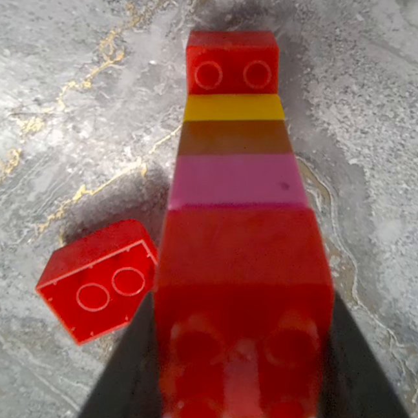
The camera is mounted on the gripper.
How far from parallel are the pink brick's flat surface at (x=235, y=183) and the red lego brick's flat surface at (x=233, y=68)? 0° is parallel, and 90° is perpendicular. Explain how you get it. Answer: Normal (right, down, forward): (-0.02, -0.76, -0.65)
Other normal: (0.02, 0.46, -0.89)
Result: 77 degrees
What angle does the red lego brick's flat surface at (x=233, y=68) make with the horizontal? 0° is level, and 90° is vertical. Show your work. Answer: Normal (right, down, forward): (0.02, 0.46, -0.89)
Up: (-0.01, 0.60, -0.80)
Result: 10 degrees
